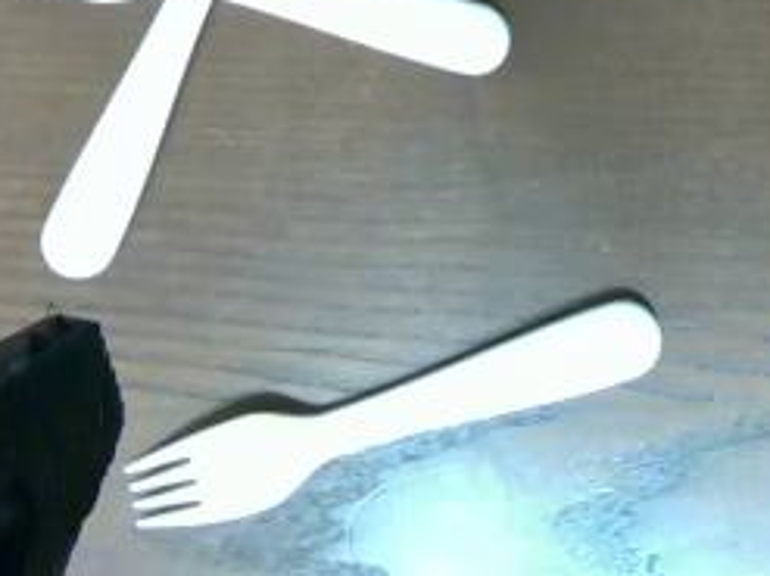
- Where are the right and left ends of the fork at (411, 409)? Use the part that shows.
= (658, 326) and (132, 502)
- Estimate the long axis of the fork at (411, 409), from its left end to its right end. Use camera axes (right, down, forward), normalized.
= (0.94, -0.29, -0.17)
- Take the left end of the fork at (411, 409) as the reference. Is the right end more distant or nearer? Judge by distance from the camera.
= Nearer
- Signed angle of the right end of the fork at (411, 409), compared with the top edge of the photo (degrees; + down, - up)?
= -19
